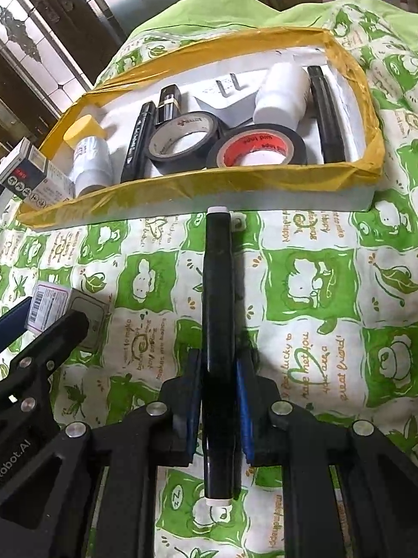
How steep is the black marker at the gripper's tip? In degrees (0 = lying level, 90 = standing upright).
0 deg
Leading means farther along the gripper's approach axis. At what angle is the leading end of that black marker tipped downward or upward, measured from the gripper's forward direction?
upward by 55 deg
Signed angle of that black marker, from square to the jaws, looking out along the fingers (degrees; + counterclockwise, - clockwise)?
1
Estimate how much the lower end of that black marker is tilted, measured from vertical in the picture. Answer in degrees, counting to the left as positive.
-1
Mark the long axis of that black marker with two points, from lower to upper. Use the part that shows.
(221,504) and (218,207)
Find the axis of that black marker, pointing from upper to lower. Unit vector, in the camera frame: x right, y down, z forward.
x=0.00, y=0.93, z=-0.37
